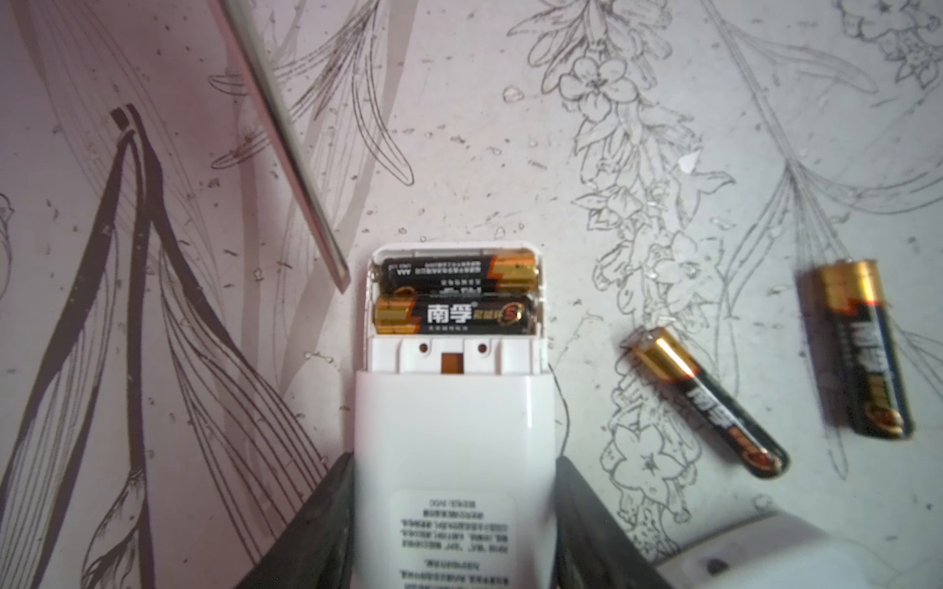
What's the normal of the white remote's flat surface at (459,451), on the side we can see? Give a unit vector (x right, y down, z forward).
x=0.00, y=-0.15, z=-0.99
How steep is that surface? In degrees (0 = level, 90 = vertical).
5°.
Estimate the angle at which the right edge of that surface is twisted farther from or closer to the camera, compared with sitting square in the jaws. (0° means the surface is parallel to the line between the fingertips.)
4° closer to the camera.
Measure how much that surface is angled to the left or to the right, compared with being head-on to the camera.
2° to the left.
